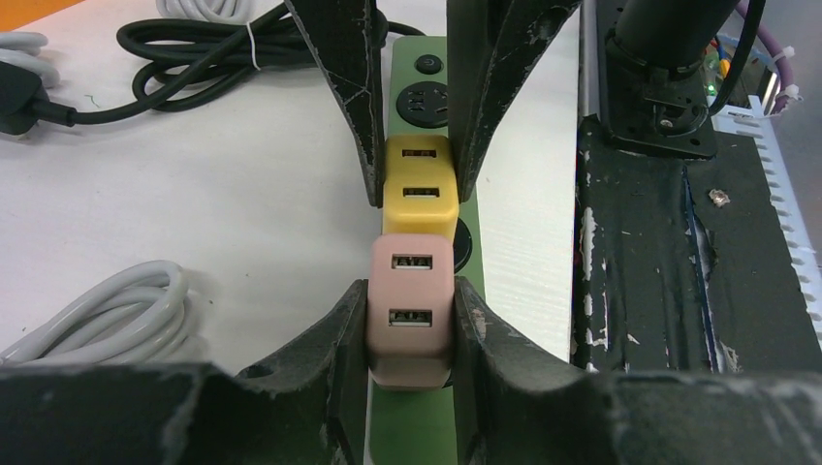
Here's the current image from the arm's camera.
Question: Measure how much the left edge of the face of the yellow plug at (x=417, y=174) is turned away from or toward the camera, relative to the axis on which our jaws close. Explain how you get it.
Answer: Normal (right, down, forward): [0.03, -0.51, -0.86]
Line between the fingertips: [1.00, -0.01, -0.01]
Result: Toward the camera by 2 degrees

